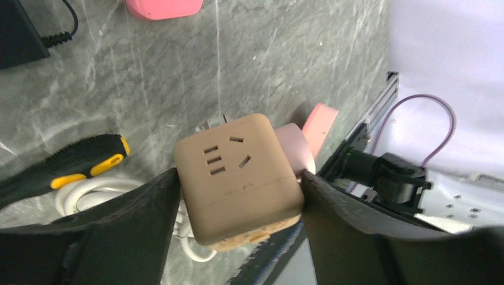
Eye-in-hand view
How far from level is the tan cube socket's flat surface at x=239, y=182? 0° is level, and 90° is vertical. 63°
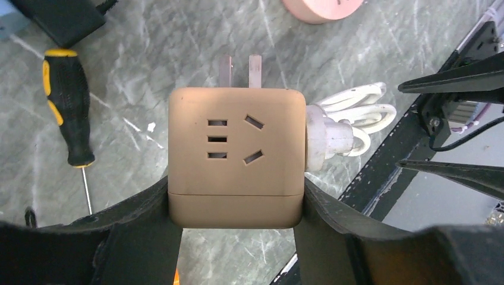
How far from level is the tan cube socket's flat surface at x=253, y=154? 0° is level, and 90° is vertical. 28°
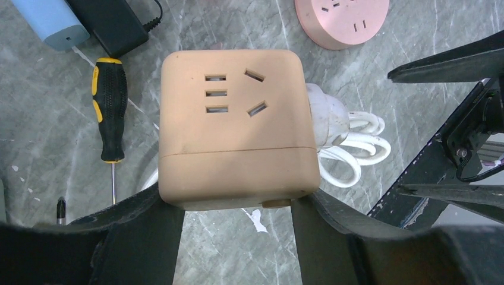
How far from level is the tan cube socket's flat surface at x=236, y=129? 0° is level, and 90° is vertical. 29°
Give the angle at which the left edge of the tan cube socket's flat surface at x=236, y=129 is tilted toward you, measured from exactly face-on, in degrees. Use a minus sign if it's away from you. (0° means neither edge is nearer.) 2
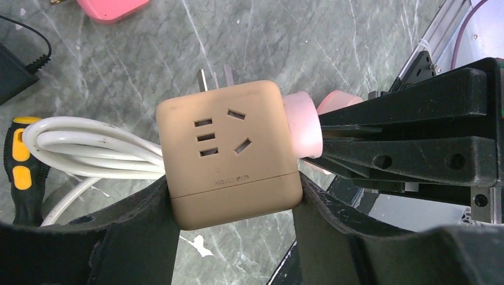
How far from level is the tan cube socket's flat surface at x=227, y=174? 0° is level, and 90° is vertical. 32°
